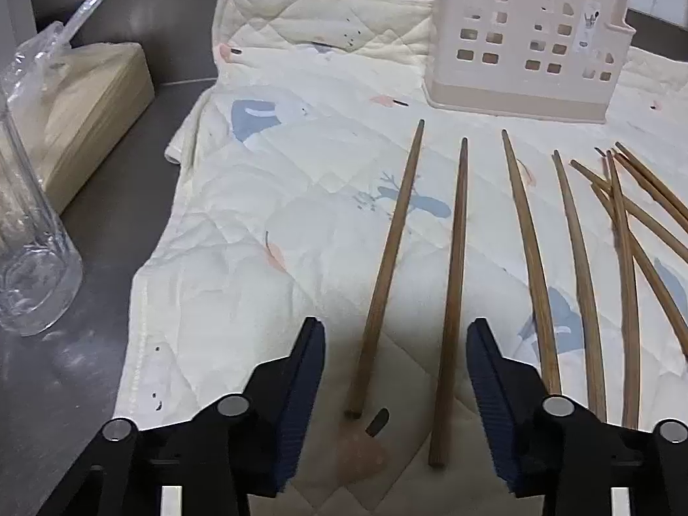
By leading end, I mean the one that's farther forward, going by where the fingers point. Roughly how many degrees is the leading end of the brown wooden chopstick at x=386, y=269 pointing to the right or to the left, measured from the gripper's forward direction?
to the right by 11 deg
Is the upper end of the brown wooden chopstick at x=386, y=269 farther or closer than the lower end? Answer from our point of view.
farther
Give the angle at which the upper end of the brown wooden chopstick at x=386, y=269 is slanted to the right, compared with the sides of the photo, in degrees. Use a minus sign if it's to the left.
13
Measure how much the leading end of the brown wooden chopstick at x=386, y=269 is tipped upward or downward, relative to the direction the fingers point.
upward by 28 deg
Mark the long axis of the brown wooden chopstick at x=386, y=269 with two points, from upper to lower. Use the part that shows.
x=422, y=119 and x=351, y=418
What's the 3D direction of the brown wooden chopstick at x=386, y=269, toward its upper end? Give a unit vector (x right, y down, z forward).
[0.25, -0.73, 0.64]
